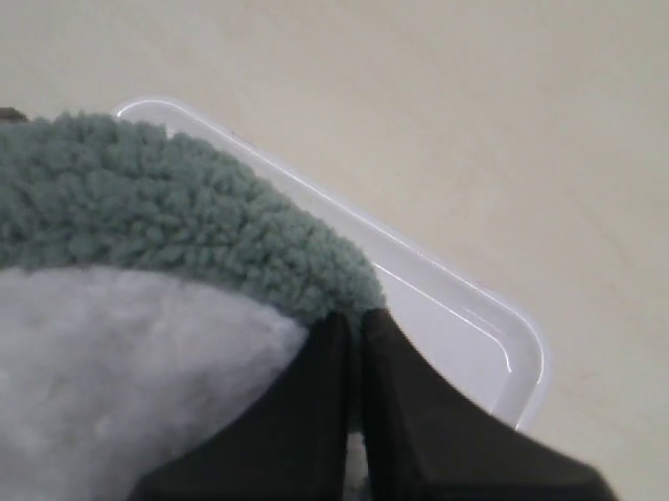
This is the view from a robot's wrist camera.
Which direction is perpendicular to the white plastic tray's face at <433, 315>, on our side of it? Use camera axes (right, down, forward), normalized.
x=0.04, y=-0.19, z=-0.98

